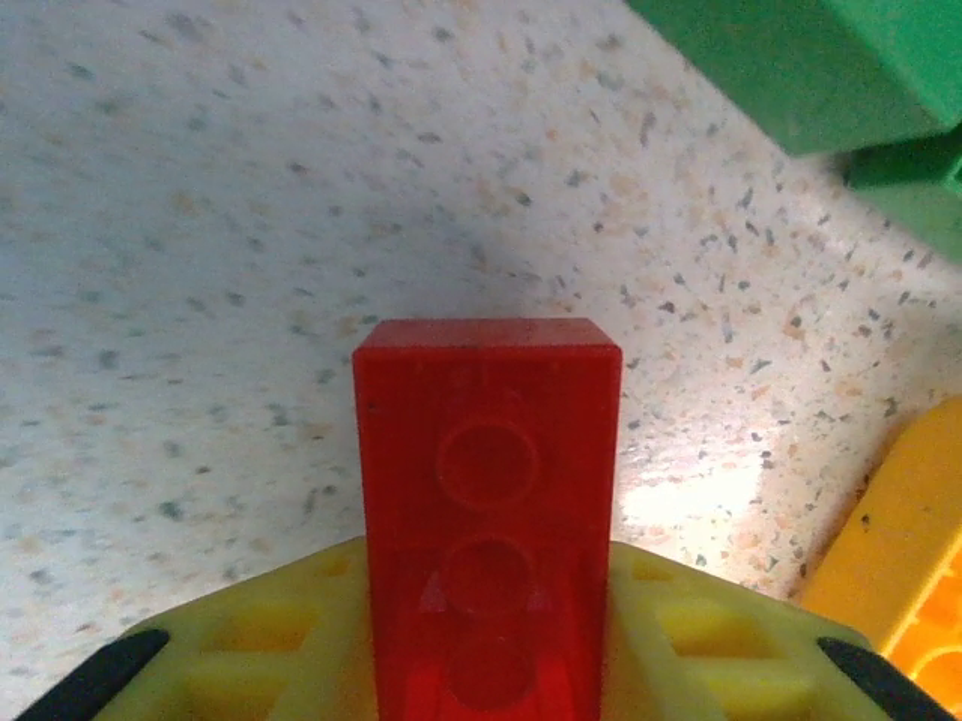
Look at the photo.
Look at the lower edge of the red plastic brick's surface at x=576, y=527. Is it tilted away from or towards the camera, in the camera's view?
away from the camera
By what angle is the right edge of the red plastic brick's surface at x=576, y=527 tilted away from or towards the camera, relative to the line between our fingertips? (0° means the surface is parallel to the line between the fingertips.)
away from the camera by 4 deg
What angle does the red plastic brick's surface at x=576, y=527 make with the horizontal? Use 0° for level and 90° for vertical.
2 deg
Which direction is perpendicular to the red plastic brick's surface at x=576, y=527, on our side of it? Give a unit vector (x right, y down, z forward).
(0.05, 0.20, -0.98)
